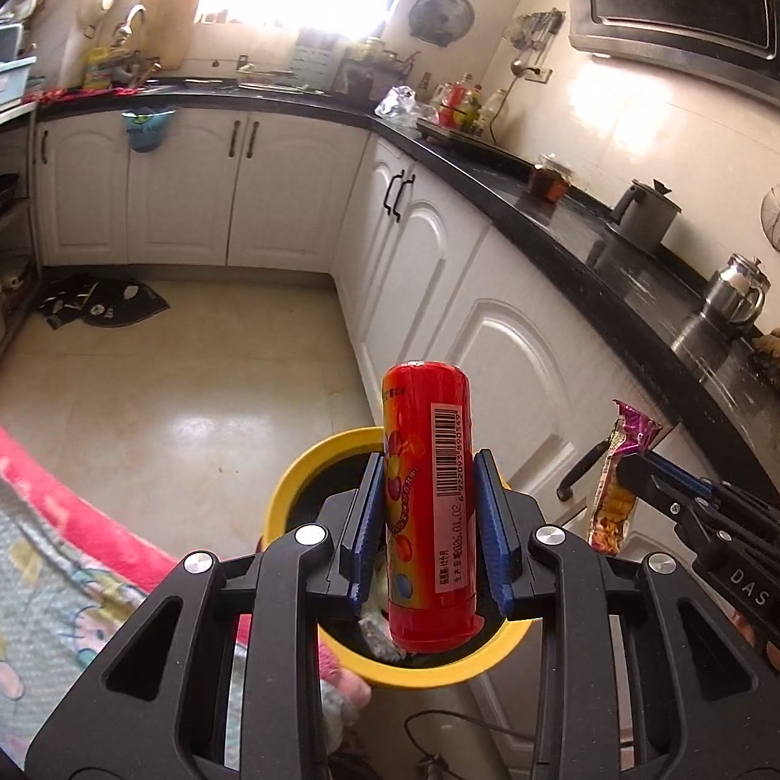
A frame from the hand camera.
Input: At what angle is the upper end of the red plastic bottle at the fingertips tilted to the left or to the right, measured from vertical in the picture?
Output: 2° left
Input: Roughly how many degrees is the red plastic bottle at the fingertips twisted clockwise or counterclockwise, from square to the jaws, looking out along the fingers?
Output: 3° CCW
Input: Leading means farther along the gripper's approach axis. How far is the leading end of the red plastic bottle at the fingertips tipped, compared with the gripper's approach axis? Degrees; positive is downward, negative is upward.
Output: -58
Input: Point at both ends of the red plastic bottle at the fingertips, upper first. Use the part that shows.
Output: column 424, row 362 and column 435, row 652
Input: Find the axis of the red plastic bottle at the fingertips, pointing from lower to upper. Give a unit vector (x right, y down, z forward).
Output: x=-0.01, y=-0.97, z=0.25
